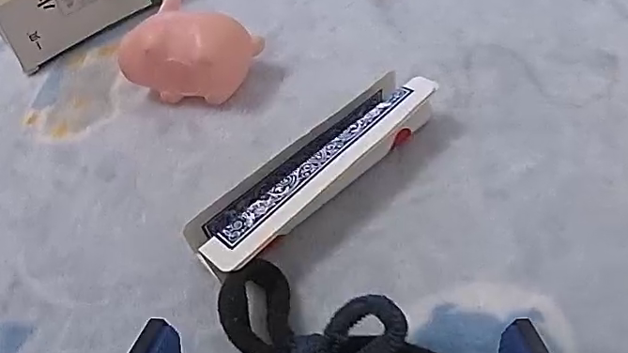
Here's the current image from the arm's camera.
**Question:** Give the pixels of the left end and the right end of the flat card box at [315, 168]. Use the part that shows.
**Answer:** [200, 261] and [431, 76]

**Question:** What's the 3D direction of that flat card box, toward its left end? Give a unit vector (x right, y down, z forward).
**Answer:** x=-0.73, y=0.59, z=-0.34

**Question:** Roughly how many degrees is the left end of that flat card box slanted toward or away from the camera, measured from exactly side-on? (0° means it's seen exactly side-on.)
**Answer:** 22 degrees toward the camera.

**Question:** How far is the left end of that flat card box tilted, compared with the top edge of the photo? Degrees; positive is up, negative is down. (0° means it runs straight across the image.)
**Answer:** -39

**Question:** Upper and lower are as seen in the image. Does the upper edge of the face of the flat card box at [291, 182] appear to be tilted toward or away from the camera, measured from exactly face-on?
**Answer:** Away from the camera.

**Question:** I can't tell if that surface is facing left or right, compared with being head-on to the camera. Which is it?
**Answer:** Left.

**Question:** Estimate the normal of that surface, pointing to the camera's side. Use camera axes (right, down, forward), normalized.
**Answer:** x=-0.25, y=-0.66, z=-0.70

